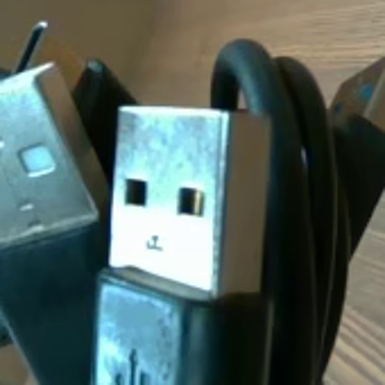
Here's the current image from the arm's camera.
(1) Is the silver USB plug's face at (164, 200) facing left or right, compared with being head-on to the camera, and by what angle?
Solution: Left by 49°
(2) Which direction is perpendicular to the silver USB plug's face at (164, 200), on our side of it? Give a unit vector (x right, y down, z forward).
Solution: x=-0.72, y=-0.14, z=-0.68
